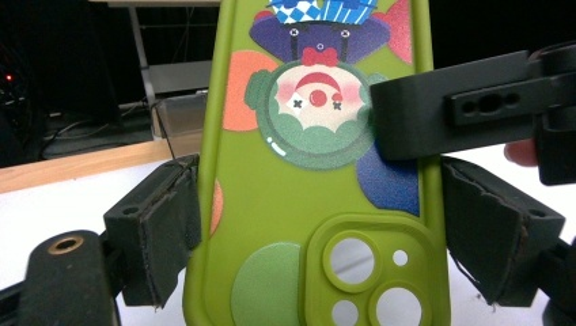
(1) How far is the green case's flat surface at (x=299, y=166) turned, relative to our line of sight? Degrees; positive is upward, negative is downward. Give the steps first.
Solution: Normal (right, down, forward): (-0.03, -0.22, -0.98)
Result: 12
